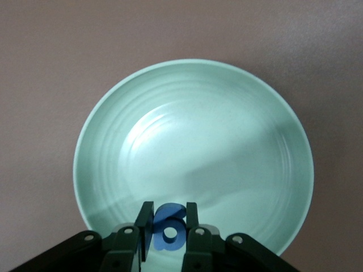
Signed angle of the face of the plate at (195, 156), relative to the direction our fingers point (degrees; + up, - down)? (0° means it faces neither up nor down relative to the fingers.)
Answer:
-4
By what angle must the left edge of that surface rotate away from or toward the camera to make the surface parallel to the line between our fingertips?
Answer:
Turn it 4° toward the camera.
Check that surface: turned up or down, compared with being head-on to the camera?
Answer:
Down.
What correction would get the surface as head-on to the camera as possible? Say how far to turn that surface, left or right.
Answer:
Turn it 1° right.
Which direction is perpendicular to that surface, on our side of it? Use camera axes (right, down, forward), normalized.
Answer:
x=-0.08, y=0.16, z=-0.98
